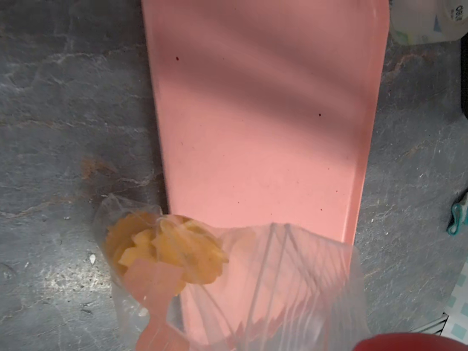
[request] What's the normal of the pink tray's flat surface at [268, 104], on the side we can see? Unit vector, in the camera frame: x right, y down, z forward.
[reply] x=0.50, y=0.20, z=-0.84
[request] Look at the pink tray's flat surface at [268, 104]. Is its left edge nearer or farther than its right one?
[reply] nearer
